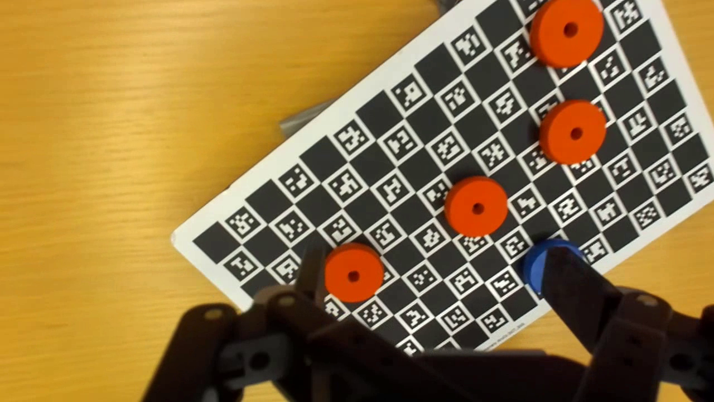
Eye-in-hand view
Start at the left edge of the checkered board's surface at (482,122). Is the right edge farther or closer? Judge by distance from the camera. farther
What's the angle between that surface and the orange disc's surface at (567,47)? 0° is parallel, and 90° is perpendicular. 1°
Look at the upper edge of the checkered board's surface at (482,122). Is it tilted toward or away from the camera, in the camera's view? toward
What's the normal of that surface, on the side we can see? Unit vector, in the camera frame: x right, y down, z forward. x=0.10, y=0.31, z=-0.95
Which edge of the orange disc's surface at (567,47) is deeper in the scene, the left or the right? right
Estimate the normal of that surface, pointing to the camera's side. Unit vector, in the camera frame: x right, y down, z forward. x=0.09, y=0.29, z=-0.95
